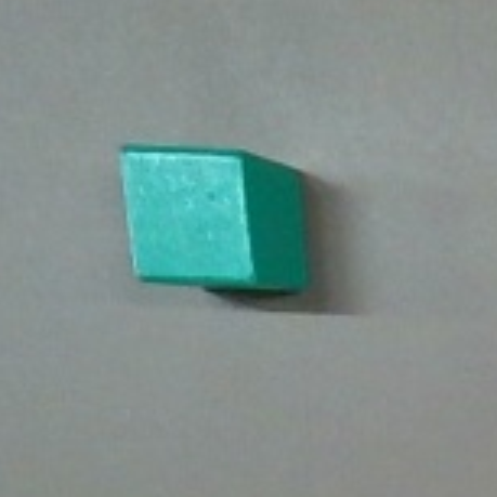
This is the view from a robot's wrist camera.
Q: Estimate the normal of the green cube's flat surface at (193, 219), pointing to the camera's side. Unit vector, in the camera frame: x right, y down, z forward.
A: (-0.41, -0.04, -0.91)
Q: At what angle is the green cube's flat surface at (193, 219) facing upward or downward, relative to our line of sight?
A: 3 degrees upward
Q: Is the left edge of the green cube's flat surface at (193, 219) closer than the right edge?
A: No
